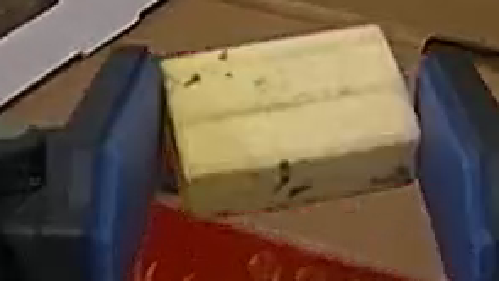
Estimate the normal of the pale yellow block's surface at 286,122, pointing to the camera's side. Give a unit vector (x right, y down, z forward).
[0.00, -0.64, -0.77]
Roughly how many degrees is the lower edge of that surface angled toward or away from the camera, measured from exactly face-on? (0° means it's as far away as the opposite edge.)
toward by 40 deg
